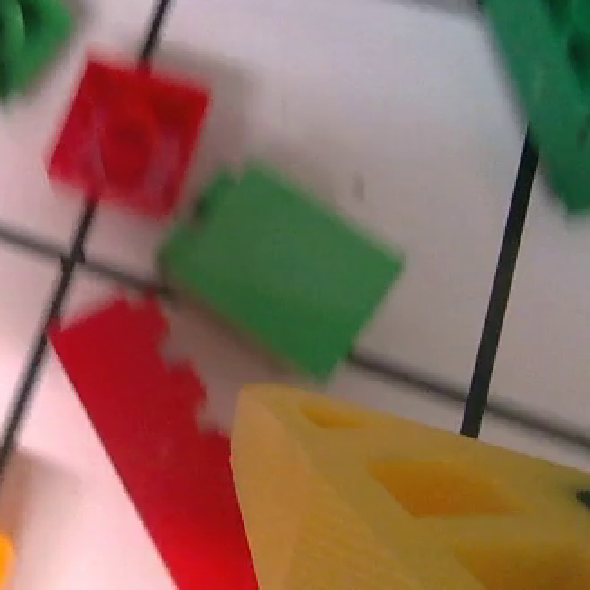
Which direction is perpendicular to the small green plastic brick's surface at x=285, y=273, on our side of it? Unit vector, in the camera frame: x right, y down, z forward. (0.24, -0.08, -0.97)
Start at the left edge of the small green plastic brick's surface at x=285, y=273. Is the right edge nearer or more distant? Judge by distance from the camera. More distant.
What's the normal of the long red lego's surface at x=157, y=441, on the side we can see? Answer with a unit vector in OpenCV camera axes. (0.25, -0.09, -0.96)
